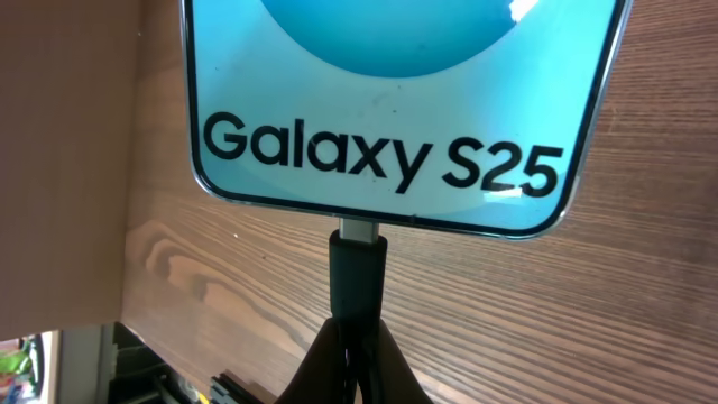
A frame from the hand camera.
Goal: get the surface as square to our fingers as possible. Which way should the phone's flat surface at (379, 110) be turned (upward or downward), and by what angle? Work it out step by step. Normal (right, down, forward): (-0.15, 0.28, -0.95)
Fingers: (0.00, -0.42, 0.91)
Result: turn it down by 8 degrees
